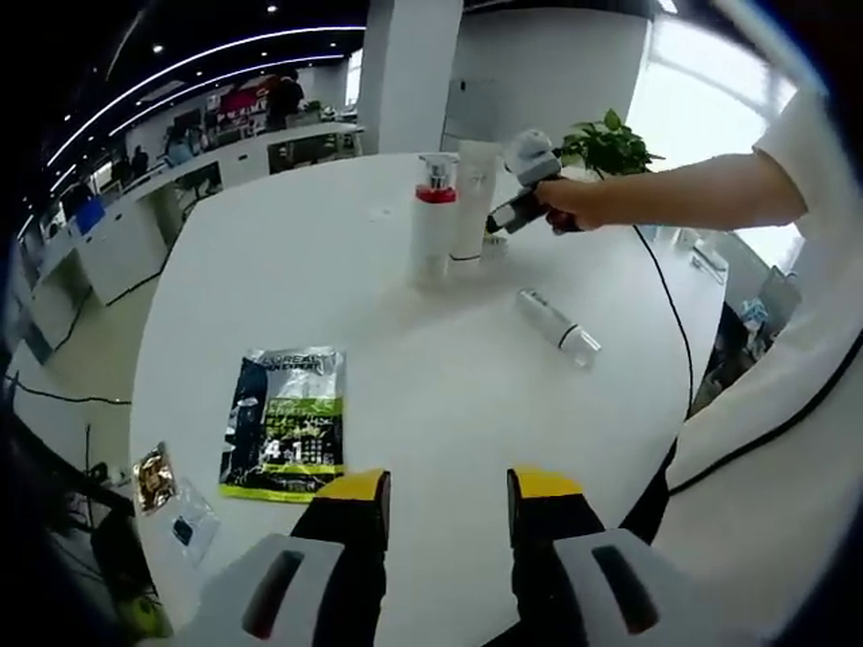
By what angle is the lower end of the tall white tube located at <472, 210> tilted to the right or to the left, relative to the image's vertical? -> 10° to the left.
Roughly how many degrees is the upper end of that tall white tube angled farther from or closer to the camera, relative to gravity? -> 1° closer to the camera.
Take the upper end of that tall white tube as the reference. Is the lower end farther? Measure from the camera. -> Yes.
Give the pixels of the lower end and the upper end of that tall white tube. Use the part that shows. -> <459, 279> and <484, 142>
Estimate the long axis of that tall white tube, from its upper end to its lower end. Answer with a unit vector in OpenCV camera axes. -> x=-0.08, y=0.70, z=0.71
